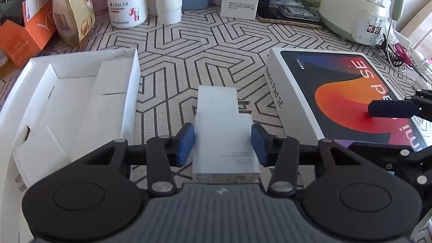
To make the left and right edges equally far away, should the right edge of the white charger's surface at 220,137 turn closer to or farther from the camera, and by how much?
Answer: Turn it 6 deg closer to the camera.
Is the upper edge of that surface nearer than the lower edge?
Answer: No.
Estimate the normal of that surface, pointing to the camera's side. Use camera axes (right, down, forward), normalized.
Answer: x=0.07, y=-0.62, z=-0.78
